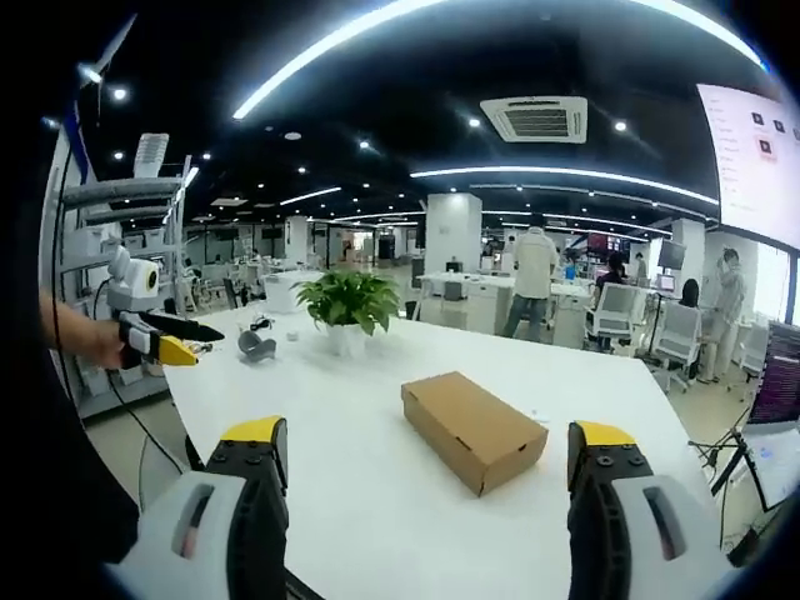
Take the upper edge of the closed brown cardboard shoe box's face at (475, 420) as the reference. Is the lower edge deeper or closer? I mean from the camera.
closer
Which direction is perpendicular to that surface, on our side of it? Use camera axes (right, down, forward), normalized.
(0.02, -0.98, -0.19)
